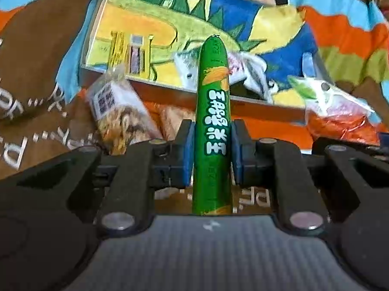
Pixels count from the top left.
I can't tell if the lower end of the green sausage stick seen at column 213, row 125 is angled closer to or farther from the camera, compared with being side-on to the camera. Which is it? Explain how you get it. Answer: Ends: lower column 210, row 215; upper column 215, row 35
Axis, upper to lower (right, down, forward): x=-0.06, y=0.85, z=-0.52
Result: Closer to the camera.
